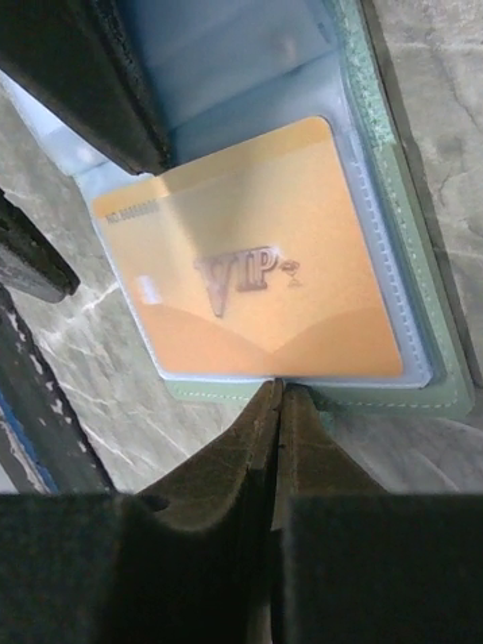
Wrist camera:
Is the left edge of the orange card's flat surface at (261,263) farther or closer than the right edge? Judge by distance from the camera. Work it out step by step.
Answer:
Normal (right, down, forward): (-0.66, 0.43, -0.61)
Result: Farther.
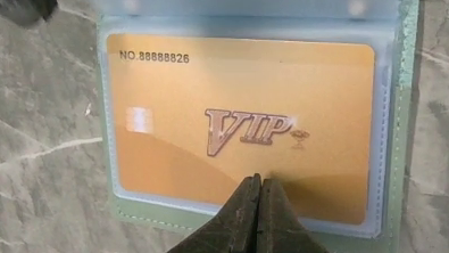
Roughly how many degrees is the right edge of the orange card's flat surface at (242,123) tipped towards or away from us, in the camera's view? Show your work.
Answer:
Normal (right, down, forward): (-0.42, 0.26, -0.87)
Result: 24 degrees towards us.
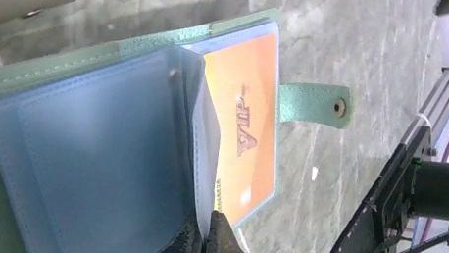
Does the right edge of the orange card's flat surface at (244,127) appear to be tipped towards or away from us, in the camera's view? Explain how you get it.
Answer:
Normal (right, down, forward): (0.80, 0.17, -0.58)
Result: Away from us.
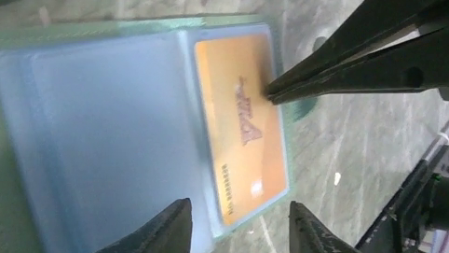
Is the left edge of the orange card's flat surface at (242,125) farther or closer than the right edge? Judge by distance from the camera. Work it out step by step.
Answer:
Normal (right, down, forward): (0.74, 0.02, -0.68)
Result: Closer.
